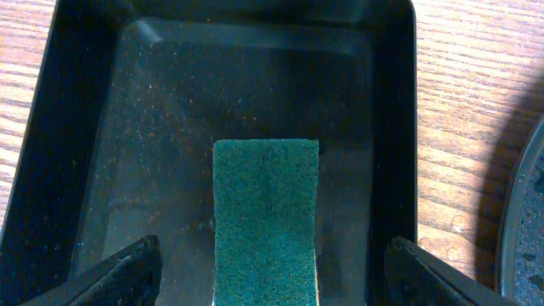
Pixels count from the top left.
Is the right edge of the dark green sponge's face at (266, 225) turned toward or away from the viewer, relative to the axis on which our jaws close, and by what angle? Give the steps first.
Normal (right, down, forward): x=0.00, y=-0.18, z=-0.98
Line between the fingertips: x=1.00, y=0.01, z=-0.01
Result: 0 degrees
